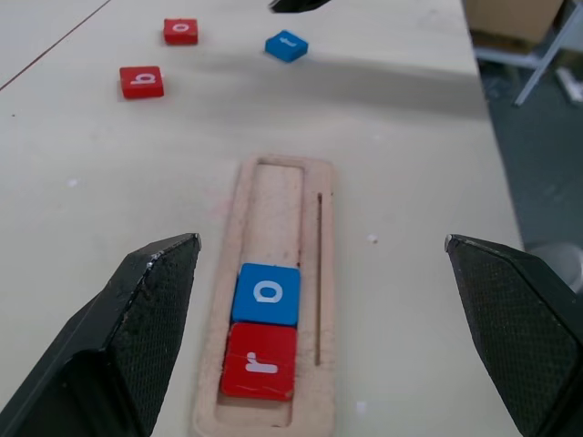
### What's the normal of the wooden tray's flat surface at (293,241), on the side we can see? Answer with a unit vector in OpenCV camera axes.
[0.12, -0.59, -0.80]

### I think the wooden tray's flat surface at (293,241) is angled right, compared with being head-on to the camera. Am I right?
Yep

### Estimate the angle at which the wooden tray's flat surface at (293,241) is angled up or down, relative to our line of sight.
Up by 33 degrees

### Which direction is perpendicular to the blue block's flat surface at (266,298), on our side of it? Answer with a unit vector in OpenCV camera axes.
[0.11, -0.60, -0.79]

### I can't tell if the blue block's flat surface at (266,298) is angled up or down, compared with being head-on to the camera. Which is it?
Up

